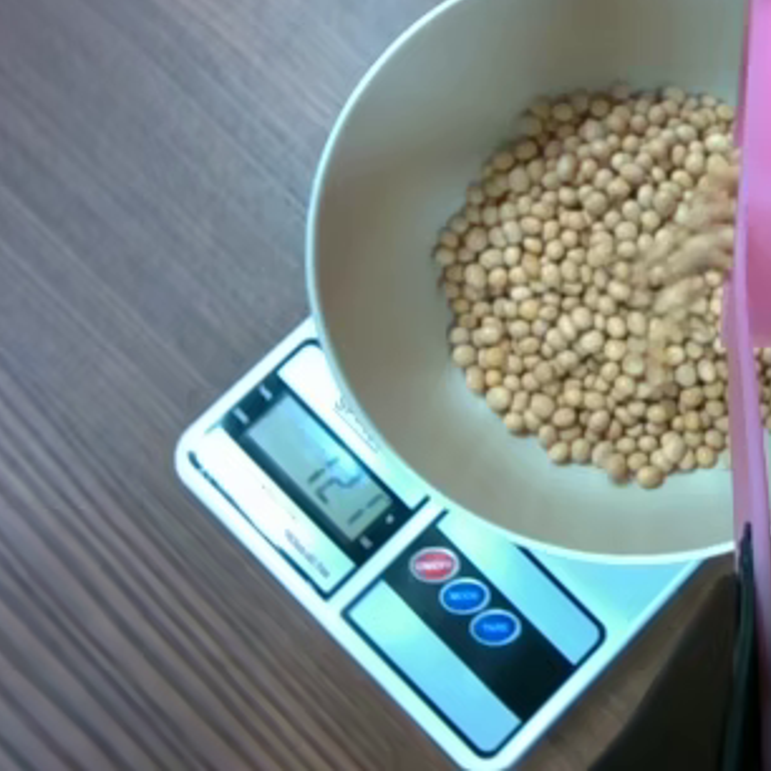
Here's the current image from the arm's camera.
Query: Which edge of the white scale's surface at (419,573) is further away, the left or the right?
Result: left
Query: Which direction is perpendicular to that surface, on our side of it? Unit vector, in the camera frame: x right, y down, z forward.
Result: (-0.37, -0.05, -0.93)
